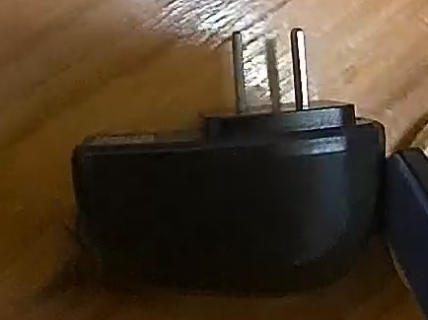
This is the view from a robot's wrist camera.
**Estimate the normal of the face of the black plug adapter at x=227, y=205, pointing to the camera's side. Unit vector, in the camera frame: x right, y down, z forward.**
[0.01, 0.19, -0.98]

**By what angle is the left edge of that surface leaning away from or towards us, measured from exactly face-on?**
towards by 2°

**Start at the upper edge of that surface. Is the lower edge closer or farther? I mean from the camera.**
farther

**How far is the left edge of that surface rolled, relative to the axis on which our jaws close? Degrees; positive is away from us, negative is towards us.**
4

